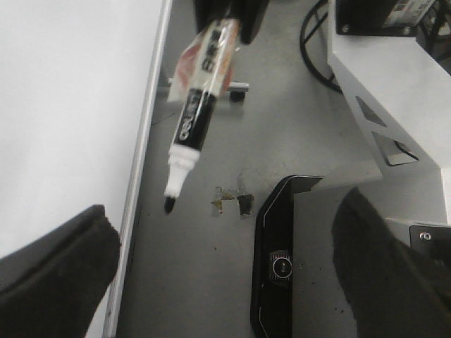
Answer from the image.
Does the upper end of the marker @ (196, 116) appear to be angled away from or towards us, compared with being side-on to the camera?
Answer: Away
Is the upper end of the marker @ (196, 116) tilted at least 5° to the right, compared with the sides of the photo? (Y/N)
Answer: Y
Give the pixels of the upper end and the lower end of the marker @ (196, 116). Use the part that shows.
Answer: (227, 15) and (166, 213)
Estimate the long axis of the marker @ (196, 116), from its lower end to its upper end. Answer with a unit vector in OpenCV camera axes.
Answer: (0.27, -0.96, 0.10)
